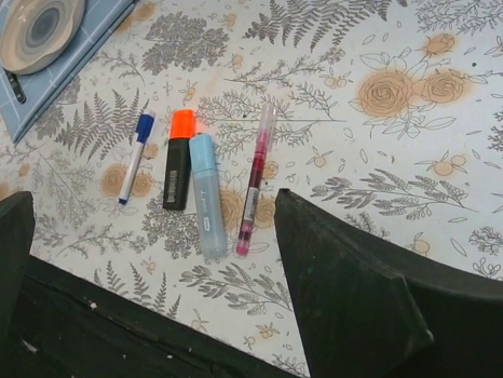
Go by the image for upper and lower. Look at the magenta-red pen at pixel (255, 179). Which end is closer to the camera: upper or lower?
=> The lower end
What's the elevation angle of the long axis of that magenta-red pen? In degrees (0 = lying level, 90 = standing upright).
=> 1 degree
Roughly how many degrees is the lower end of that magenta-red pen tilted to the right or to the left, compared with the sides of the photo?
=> To the left by 11 degrees
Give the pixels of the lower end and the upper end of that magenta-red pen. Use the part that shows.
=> (240, 255) and (270, 103)
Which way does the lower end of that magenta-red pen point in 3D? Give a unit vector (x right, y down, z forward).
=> x=-0.19, y=0.95, z=-0.23
